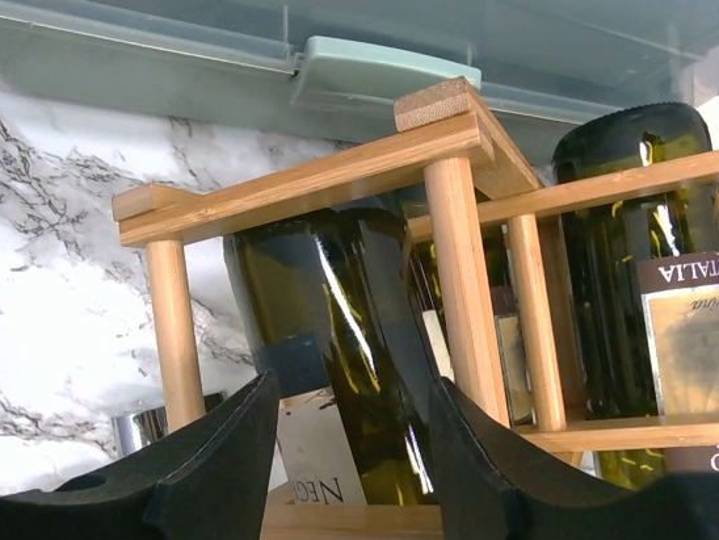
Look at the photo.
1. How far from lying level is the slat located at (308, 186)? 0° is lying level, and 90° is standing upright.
44 degrees
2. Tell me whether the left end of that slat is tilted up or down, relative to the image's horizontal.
down
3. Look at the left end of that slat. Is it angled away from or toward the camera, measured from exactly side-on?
away from the camera
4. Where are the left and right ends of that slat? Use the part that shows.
(122, 243) and (489, 132)
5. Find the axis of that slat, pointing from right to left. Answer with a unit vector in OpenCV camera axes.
(-0.89, 0.19, 0.42)
